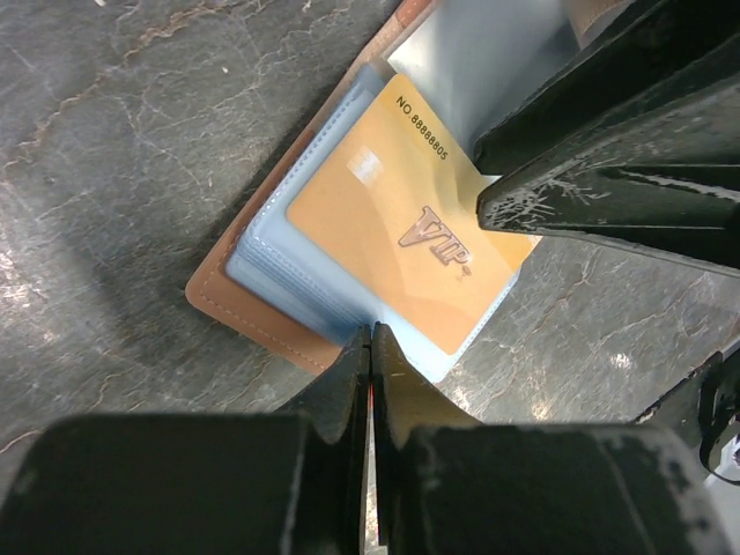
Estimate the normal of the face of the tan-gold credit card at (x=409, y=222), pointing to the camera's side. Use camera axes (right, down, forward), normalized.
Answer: [0.46, 0.24, -0.85]
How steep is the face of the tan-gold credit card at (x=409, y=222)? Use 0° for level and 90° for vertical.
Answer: 2°
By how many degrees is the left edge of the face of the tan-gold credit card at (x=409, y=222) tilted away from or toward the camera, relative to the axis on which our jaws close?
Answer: 28° toward the camera
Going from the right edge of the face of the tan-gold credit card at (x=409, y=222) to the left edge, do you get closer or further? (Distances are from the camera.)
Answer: closer
